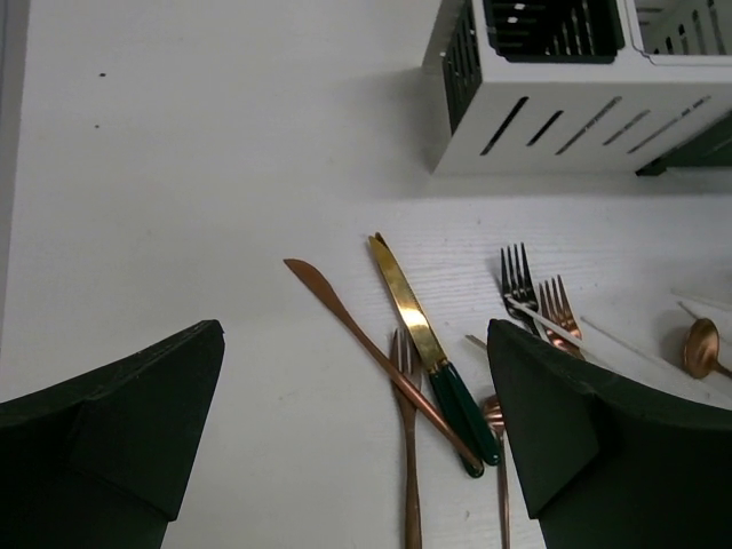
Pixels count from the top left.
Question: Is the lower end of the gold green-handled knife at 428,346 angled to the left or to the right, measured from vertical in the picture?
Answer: To the right.

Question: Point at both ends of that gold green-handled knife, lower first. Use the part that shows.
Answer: 488,468 and 372,235

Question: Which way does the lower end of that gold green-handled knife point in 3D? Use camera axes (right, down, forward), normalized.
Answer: (0.43, 0.88, -0.20)

